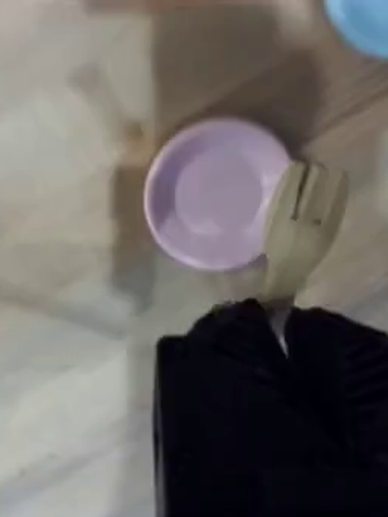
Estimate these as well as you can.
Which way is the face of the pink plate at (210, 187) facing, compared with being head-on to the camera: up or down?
Down
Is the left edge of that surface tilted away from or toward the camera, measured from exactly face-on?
Toward the camera
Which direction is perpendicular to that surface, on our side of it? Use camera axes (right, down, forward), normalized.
x=0.32, y=0.31, z=-0.89
